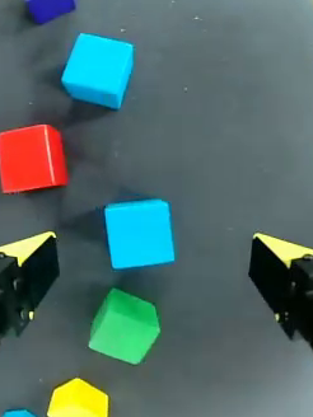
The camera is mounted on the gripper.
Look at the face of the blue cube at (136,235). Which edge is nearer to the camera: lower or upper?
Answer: upper
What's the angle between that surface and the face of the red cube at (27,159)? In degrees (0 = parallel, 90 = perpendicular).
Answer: 1°
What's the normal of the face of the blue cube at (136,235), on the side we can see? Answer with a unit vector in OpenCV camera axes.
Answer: [0.10, 0.09, -0.99]
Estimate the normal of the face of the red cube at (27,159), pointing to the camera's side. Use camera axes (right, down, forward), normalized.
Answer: [0.10, 0.10, -0.99]
